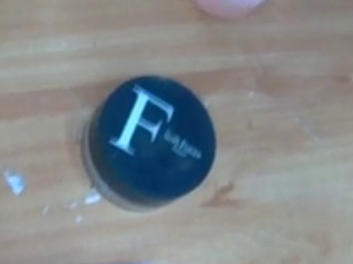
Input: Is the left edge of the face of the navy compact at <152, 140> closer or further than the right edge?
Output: closer
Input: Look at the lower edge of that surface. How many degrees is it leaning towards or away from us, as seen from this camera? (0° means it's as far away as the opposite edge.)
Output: 19° towards
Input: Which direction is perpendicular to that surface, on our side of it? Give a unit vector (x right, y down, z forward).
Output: (0.44, -0.31, -0.84)
